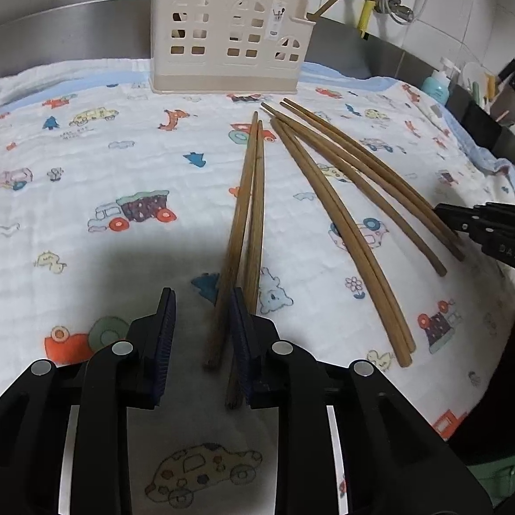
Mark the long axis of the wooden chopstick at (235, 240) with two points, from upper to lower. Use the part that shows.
(256, 112) and (209, 368)
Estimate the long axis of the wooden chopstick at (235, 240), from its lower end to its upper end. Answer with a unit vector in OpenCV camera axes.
x=0.10, y=-0.82, z=0.57
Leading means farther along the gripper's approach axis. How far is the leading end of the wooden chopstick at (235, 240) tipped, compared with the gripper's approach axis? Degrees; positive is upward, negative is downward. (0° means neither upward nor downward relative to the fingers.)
35
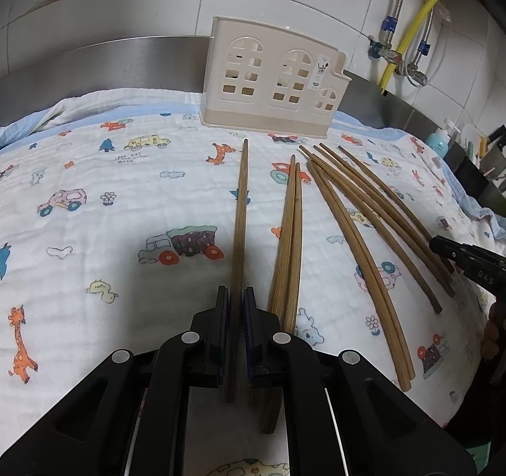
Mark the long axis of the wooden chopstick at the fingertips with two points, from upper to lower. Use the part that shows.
(245, 138) and (228, 402)
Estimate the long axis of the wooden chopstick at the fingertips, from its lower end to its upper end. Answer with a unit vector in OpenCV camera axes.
x=0.01, y=-0.79, z=0.61
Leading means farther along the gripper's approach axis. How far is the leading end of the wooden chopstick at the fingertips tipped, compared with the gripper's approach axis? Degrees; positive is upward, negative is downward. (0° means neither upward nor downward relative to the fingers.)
37
